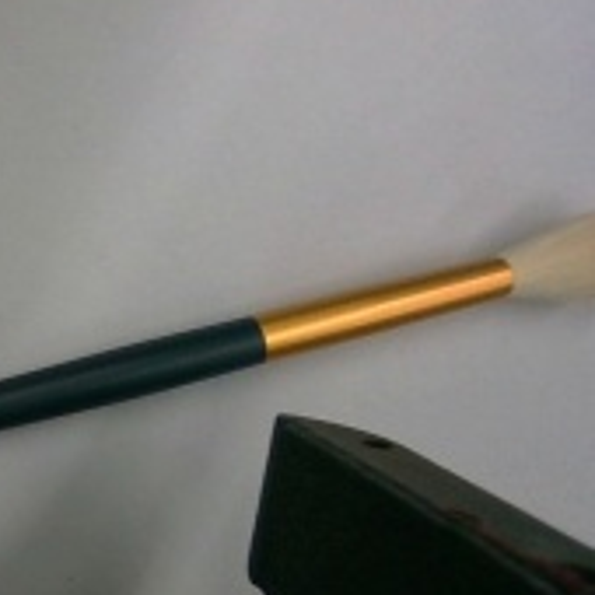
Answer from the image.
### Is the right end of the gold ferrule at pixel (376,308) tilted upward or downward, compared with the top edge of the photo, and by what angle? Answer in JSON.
{"direction": "up", "degrees": 15}

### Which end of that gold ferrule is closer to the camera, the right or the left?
the left end

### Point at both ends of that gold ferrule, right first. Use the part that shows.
(512,273) and (261,338)

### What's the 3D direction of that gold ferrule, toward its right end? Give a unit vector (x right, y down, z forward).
[0.87, -0.23, 0.43]

